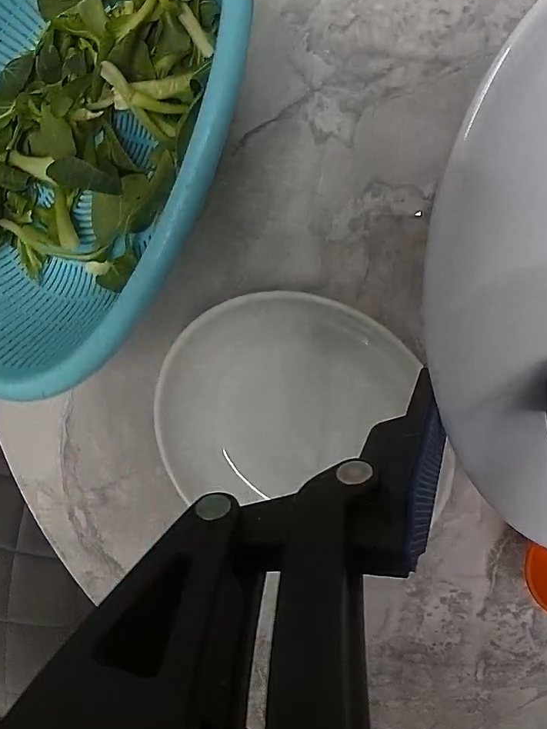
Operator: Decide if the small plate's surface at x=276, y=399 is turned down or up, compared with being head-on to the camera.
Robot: down
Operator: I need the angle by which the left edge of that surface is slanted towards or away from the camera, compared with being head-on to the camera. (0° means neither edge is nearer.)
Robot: away from the camera by 16 degrees
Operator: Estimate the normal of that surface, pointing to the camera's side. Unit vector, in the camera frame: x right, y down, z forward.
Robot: (-0.28, 0.23, -0.93)
